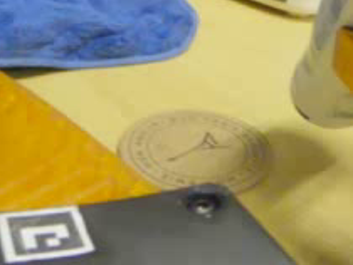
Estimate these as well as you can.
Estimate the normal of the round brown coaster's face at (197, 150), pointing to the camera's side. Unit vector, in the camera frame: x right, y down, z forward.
[0.24, -0.77, -0.60]
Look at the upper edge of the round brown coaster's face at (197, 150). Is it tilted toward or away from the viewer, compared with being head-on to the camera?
Away
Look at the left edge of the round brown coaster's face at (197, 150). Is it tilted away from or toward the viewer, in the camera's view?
Toward
